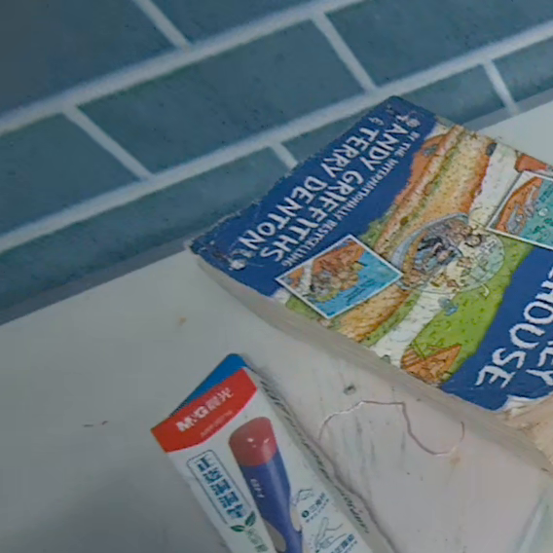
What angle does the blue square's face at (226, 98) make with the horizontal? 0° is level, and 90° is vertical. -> 90°
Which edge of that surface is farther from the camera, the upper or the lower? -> the lower edge
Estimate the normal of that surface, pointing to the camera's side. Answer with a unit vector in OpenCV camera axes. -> [0.05, 0.65, -0.76]
